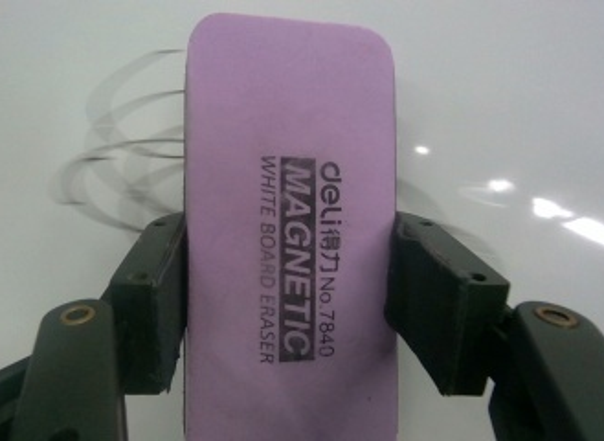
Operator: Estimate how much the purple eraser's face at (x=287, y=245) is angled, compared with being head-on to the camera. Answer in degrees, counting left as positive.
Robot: -13
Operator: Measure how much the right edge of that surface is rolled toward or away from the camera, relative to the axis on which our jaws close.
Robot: 8° away from the camera
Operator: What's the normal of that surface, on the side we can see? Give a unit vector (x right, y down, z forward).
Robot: x=0.26, y=-0.01, z=-0.97
